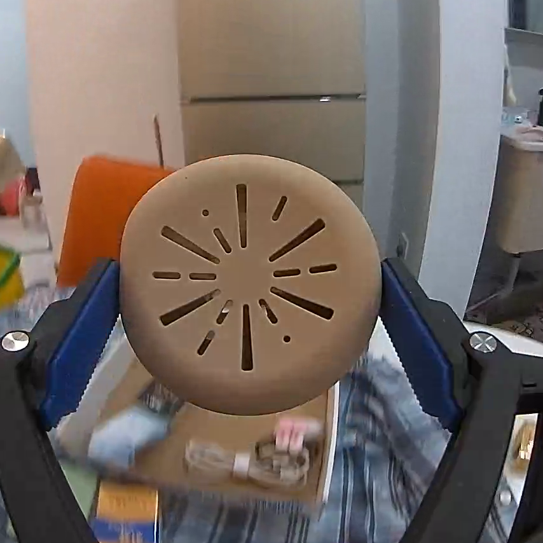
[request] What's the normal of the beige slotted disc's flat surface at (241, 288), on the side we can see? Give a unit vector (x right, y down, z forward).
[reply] (0.00, -0.19, -0.98)
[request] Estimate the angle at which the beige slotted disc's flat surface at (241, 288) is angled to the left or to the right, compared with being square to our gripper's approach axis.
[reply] Left by 4 deg.
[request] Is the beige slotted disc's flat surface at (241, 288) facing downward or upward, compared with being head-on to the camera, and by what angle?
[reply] Up by 9 deg.
